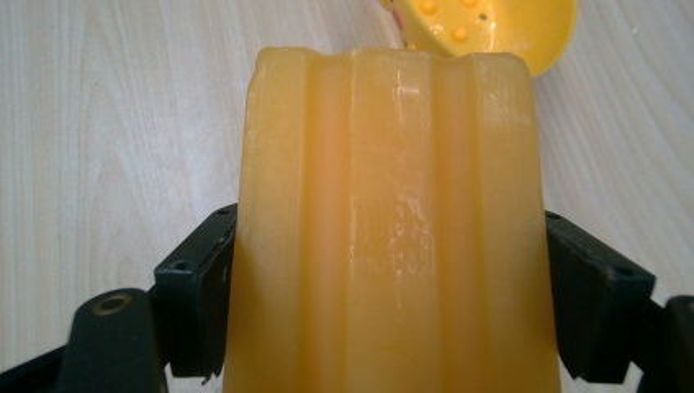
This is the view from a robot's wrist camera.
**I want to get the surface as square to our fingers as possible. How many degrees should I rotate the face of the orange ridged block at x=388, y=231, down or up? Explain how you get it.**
Normal (right, down, forward): x=0.01, y=-0.20, z=-0.98
Fingers: x=-0.01, y=-0.31, z=0.95
Result: turn it down by 30°

